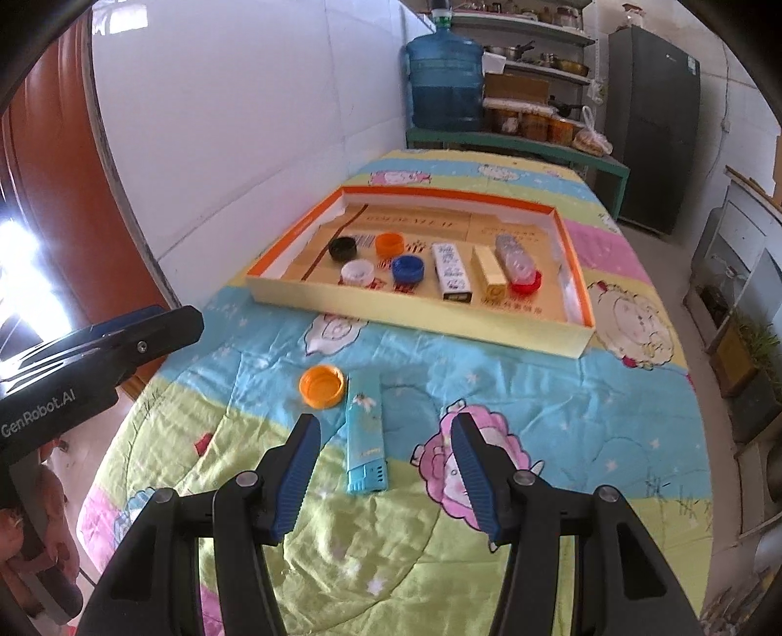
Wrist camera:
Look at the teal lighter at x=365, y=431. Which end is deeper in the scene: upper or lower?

The upper end

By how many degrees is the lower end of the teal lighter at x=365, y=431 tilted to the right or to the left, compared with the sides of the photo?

To the right by 3°

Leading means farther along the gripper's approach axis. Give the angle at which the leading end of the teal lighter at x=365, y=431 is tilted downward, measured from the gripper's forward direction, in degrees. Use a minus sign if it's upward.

-33

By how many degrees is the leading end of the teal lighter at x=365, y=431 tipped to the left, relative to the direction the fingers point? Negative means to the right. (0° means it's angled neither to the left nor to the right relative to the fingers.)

6

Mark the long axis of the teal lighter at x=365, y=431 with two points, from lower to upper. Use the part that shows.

x=369, y=493 and x=361, y=369

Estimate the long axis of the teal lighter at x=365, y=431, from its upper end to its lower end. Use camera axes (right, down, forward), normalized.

[0.10, 0.68, -0.72]

